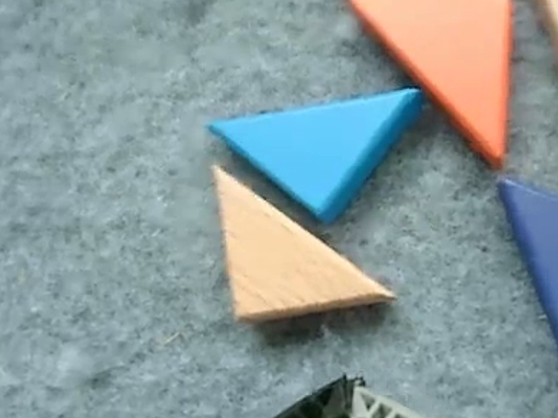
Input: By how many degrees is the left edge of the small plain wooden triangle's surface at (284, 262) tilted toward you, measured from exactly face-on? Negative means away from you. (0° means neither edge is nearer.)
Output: -17
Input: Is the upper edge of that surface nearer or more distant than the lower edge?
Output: More distant
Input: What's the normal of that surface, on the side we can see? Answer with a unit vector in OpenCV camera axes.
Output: x=-0.30, y=-0.22, z=-0.93
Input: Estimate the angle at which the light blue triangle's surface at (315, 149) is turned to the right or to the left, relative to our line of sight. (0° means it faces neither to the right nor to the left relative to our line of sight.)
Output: 17° left
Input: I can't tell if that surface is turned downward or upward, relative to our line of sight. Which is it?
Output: Up
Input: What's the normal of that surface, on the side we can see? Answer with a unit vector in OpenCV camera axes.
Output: x=-0.33, y=-0.22, z=-0.92
